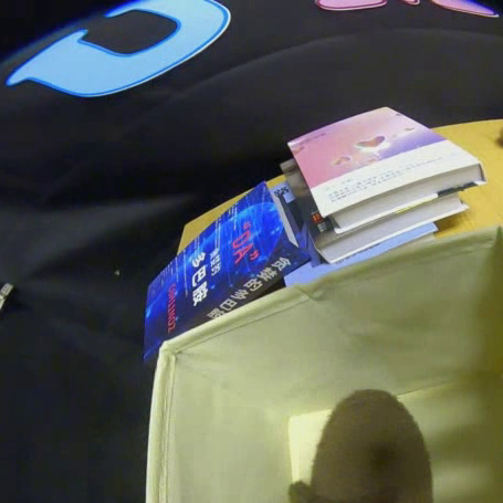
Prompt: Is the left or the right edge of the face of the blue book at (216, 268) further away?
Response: Left

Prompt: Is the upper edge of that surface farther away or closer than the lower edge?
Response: Farther away

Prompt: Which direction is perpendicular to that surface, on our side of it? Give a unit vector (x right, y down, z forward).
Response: x=-0.72, y=-0.48, z=-0.50

